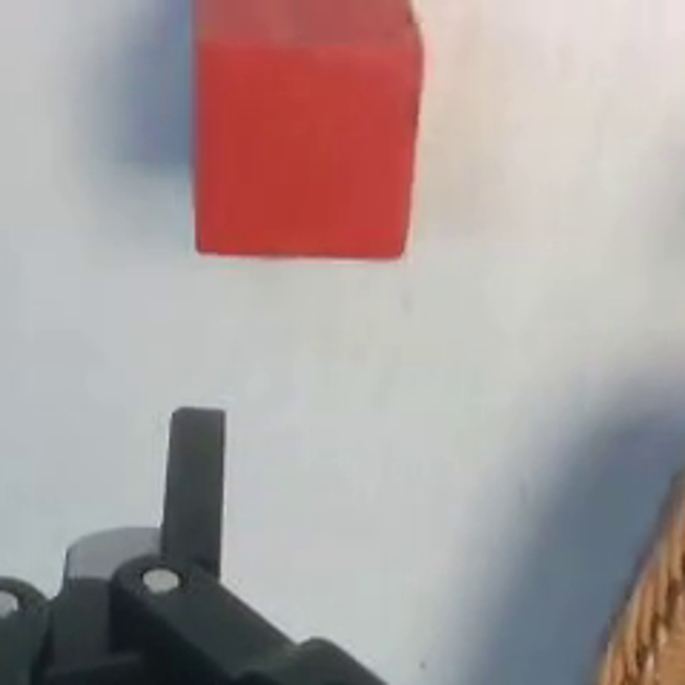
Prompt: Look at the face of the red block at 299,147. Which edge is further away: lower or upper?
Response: the lower edge

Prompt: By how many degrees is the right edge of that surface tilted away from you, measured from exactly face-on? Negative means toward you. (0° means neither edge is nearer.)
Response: 2

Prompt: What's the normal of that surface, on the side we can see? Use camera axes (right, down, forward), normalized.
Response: (0.06, 0.51, -0.86)

